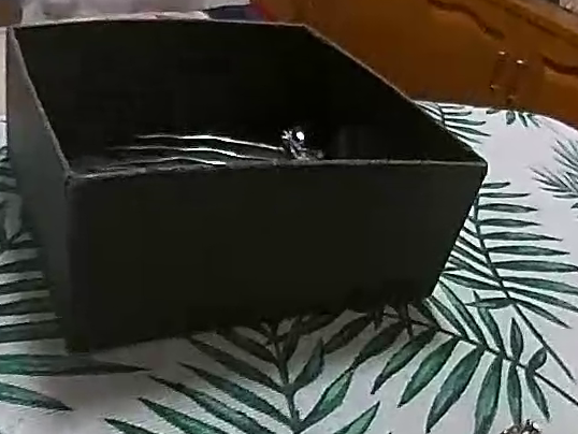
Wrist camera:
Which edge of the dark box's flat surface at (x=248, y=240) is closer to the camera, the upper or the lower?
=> upper
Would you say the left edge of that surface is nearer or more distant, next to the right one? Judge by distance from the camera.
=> nearer
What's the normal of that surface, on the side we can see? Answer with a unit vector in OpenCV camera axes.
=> (0.43, 0.57, -0.70)
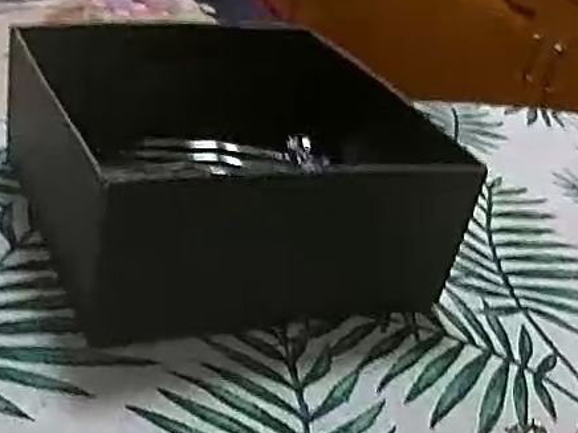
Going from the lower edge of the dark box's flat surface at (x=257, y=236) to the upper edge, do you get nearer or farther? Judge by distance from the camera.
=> nearer
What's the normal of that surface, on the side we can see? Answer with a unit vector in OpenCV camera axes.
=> (0.43, 0.54, -0.72)
